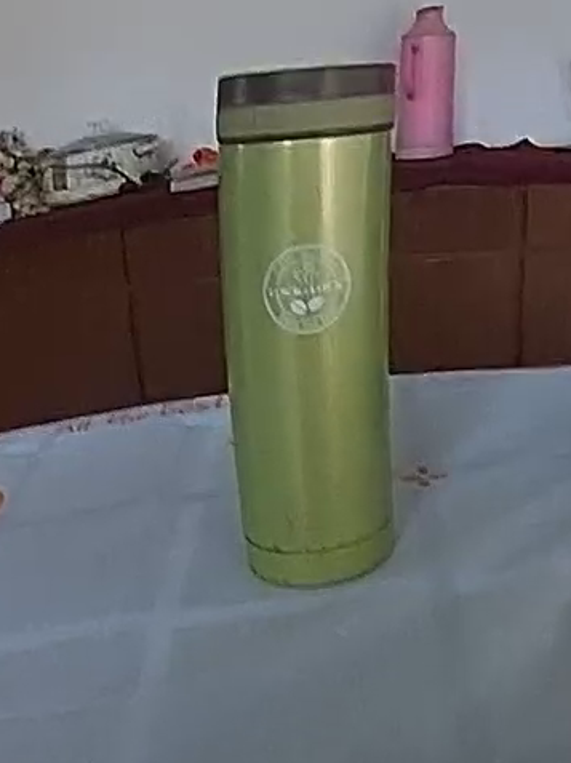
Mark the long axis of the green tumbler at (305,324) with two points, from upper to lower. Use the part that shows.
(310,67) and (320,584)
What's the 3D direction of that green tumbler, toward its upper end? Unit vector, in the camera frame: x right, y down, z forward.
(-0.08, -0.96, -0.27)
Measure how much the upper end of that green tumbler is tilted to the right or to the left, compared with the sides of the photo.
1 degree to the left
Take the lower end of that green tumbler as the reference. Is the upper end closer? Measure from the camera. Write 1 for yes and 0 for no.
1
